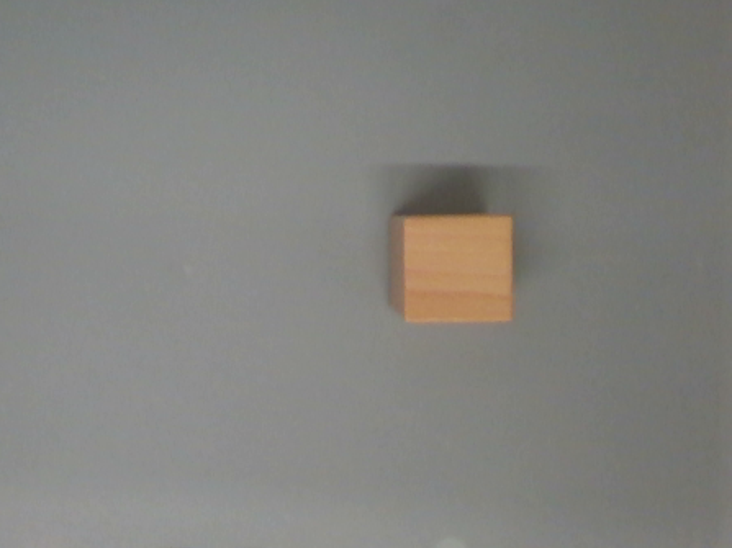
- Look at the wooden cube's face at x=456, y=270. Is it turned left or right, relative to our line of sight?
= Right
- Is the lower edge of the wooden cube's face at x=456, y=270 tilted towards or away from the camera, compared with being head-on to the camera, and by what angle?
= 5° away from the camera
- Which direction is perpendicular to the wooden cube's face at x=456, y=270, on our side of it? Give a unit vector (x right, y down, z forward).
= (0.11, 0.08, -0.99)
